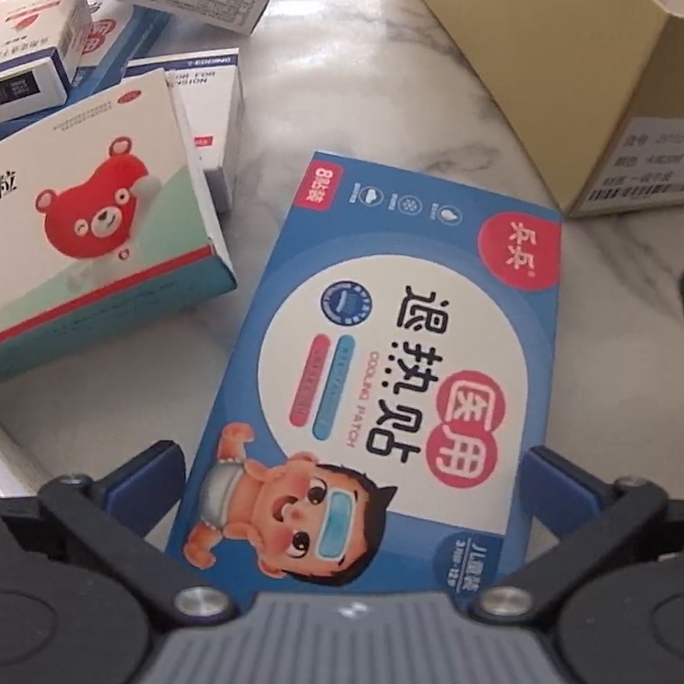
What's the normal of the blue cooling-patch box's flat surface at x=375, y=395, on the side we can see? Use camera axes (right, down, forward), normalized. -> x=0.03, y=-0.41, z=-0.91
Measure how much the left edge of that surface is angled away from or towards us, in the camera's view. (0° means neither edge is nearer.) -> 5° towards
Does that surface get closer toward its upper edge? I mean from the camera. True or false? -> false
